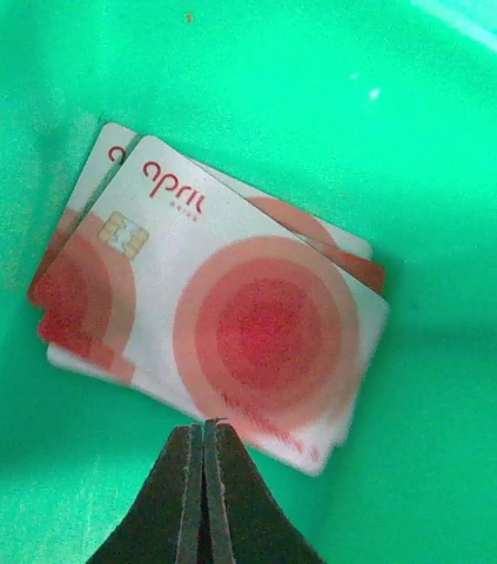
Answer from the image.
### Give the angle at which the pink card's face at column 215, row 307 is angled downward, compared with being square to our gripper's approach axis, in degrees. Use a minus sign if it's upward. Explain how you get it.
Normal (right, down, forward): (0.30, -0.07, -0.95)
Fingers: (-0.09, -0.41, 0.91)
Result: -28

